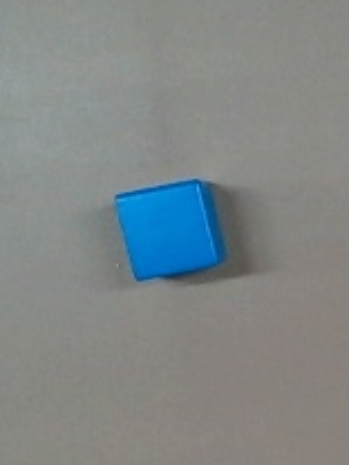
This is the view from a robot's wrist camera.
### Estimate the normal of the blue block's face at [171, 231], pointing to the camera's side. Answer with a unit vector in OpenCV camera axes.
[-0.21, 0.03, -0.98]

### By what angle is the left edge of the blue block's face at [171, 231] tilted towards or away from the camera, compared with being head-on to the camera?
away from the camera by 13°

